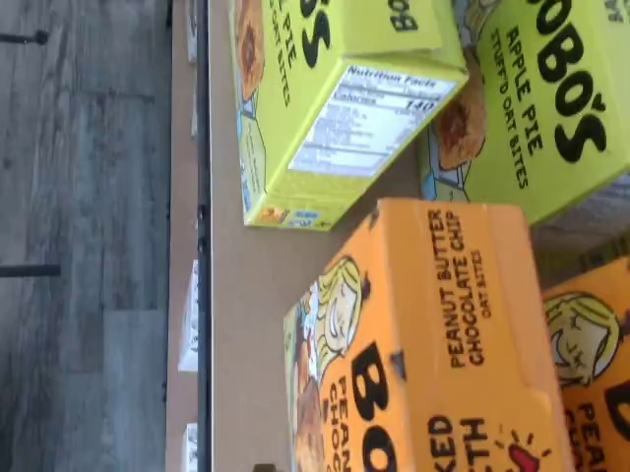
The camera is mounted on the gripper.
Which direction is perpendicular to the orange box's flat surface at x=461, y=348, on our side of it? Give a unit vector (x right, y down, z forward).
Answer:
x=0.20, y=-0.37, z=-0.91
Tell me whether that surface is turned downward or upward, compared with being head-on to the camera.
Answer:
up
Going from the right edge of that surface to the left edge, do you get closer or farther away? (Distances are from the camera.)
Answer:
closer
